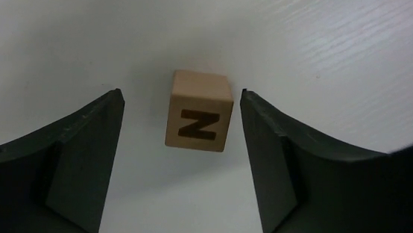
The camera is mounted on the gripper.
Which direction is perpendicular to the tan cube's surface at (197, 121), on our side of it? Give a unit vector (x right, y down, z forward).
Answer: x=0.04, y=0.51, z=-0.86
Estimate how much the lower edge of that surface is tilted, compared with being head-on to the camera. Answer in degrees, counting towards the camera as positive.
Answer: -31
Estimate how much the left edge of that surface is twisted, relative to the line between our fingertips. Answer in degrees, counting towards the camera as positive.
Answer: 0
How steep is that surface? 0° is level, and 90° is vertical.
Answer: 1°
